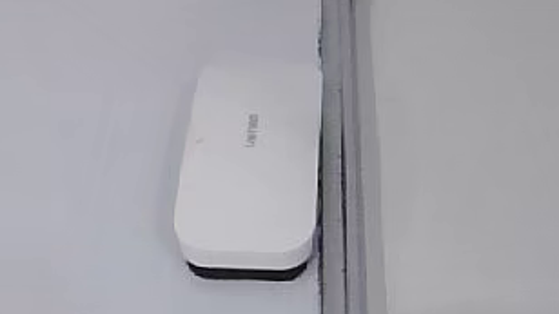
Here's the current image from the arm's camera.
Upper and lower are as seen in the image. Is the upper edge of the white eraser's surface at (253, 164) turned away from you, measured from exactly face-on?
yes

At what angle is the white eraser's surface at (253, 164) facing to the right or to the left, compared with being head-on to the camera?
2° to the left

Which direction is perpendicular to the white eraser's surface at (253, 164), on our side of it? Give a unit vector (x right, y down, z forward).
x=0.00, y=-0.74, z=-0.67

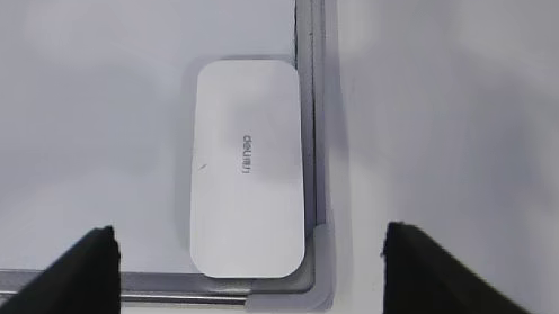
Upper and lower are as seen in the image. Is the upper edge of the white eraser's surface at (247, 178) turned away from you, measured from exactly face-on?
yes

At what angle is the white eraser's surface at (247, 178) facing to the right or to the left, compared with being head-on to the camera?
4° to the left

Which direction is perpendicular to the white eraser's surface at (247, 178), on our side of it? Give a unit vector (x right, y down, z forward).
x=-0.02, y=-0.43, z=-0.90

